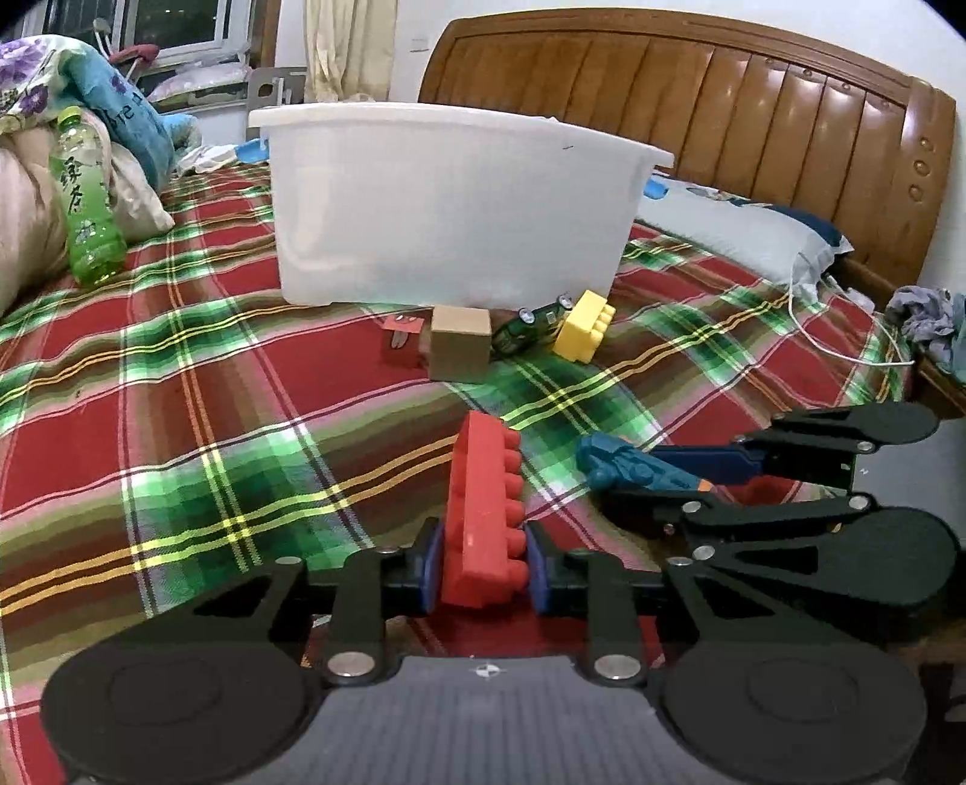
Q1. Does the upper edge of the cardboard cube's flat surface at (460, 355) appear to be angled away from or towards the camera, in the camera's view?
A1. towards the camera

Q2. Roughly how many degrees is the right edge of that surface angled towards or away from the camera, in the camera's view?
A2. away from the camera by 5°

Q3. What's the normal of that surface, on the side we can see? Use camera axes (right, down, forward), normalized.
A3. x=0.11, y=0.52, z=-0.85

